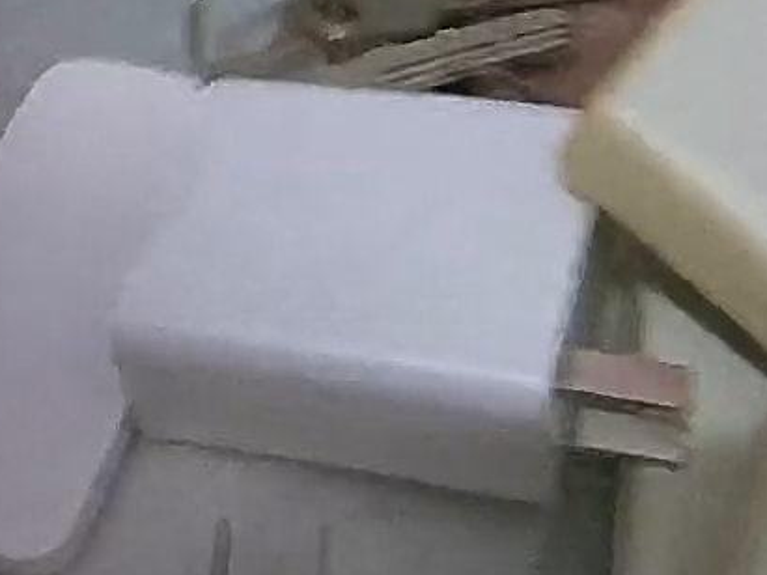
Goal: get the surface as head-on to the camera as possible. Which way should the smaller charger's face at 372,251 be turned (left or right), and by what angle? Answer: turn it 12 degrees right
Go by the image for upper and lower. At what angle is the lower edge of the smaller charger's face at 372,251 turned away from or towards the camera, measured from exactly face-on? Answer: 35 degrees towards
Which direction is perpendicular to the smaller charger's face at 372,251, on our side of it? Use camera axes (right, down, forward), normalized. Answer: (-0.16, -0.55, -0.82)
